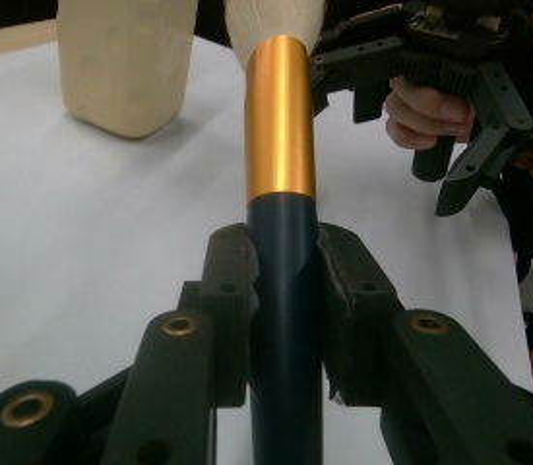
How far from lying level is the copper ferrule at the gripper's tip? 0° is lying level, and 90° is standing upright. 29°
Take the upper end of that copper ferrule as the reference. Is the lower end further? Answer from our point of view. No
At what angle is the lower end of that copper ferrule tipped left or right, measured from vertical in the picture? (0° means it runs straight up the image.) 1° right
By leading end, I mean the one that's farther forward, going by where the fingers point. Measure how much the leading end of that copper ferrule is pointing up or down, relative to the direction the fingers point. 52° up
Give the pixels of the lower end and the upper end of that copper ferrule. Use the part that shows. (283, 199) and (279, 35)
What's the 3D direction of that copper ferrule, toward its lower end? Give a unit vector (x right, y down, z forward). (0.00, 0.94, -0.35)
